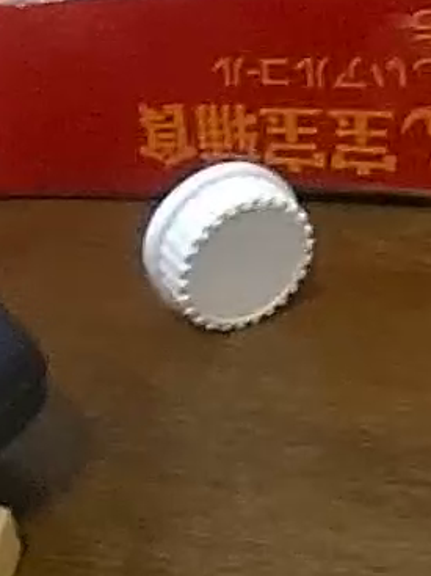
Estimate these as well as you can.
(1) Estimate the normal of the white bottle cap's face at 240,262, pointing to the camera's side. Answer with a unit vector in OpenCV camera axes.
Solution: [0.44, 0.47, -0.76]
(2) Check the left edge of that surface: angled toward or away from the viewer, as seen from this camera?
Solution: toward
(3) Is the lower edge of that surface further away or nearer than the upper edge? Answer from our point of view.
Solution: further away
